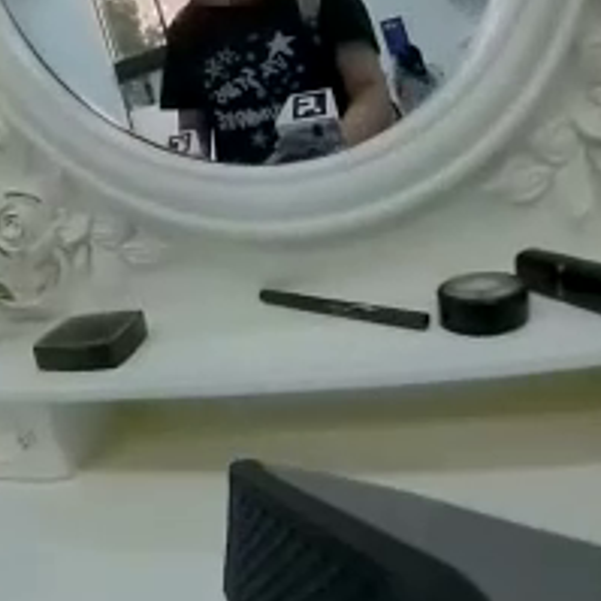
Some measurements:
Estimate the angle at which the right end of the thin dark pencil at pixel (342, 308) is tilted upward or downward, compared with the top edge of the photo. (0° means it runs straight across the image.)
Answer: downward by 8 degrees
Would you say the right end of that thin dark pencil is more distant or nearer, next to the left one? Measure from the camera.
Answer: nearer
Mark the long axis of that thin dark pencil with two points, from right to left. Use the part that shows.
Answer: (428, 321) and (260, 296)
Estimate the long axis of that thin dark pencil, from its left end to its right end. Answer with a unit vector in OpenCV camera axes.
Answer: [0.73, 0.10, -0.68]
